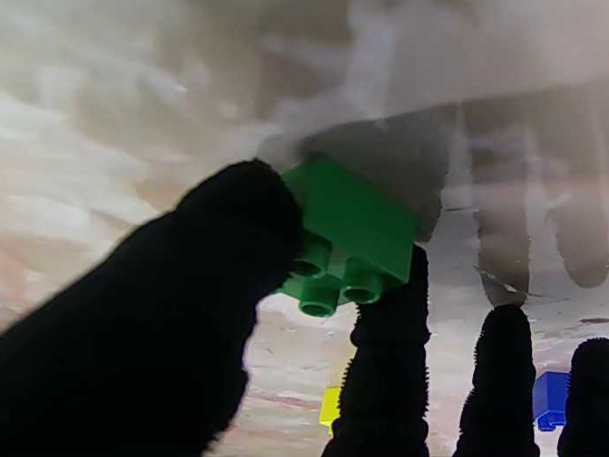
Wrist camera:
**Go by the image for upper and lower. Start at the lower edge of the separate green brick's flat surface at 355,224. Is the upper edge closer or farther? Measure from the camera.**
Farther

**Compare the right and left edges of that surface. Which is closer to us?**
Left

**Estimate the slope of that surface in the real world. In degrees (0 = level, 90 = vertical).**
85°

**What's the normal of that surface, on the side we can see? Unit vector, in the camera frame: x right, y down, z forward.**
[0.57, -0.26, -0.78]

